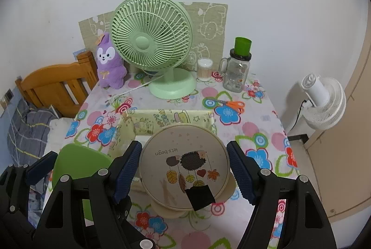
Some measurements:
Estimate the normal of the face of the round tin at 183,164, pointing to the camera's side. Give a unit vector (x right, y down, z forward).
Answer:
x=-0.01, y=-0.40, z=-0.92
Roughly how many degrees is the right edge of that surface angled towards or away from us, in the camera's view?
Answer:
2 degrees towards
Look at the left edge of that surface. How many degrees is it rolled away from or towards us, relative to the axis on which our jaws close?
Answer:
1 degree away
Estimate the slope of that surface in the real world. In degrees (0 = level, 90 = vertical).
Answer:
14 degrees
